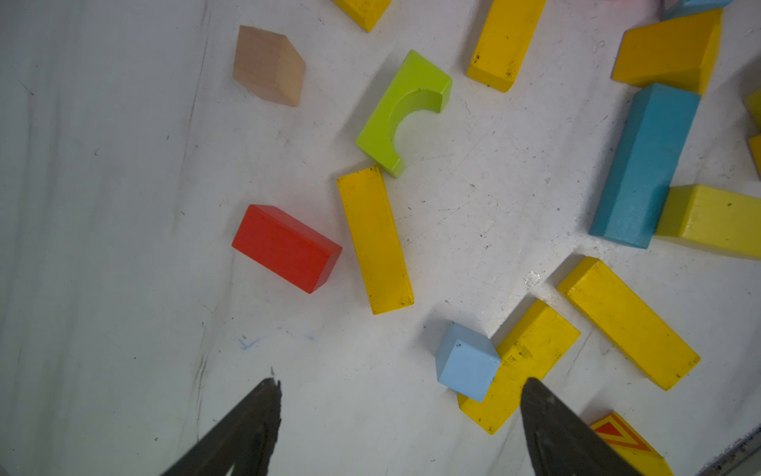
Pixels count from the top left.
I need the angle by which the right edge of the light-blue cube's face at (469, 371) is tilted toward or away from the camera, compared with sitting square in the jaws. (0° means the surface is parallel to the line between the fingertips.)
Toward by 4°

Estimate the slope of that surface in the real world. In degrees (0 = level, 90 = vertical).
0°

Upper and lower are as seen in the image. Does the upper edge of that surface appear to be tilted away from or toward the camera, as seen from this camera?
Toward

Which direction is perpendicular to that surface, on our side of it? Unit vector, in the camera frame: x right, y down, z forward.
x=-0.11, y=0.09, z=-0.99

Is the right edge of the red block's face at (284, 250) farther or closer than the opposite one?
Closer

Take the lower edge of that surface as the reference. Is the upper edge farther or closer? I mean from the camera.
Closer

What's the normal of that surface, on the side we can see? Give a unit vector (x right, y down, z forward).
x=-0.08, y=0.10, z=-0.99

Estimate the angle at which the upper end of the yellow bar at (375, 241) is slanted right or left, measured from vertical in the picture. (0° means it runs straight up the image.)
Left by 16°

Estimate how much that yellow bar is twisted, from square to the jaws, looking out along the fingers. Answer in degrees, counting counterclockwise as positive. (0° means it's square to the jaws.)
18

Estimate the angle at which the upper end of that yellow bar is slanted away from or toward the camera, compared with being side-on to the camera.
Toward by 4°

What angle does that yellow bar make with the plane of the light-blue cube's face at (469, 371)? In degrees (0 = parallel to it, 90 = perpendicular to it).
1°

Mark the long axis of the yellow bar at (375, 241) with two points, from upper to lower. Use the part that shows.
(355, 172) and (395, 310)

